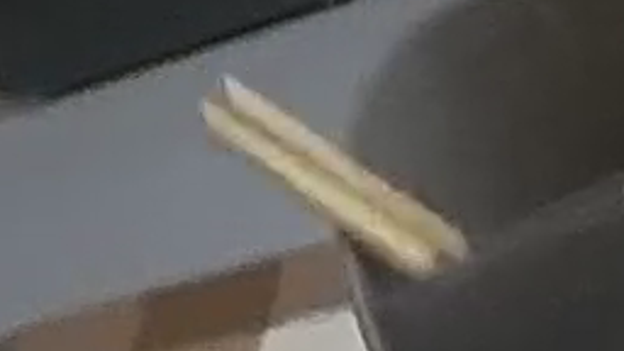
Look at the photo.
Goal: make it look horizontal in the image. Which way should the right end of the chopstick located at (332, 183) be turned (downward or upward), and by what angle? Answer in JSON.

{"turn": "up", "degrees": 35}

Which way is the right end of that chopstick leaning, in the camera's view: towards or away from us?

Away.

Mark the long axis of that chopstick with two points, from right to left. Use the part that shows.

(454, 271) and (209, 97)

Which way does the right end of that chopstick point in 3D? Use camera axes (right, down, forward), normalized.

[0.79, 0.56, 0.26]

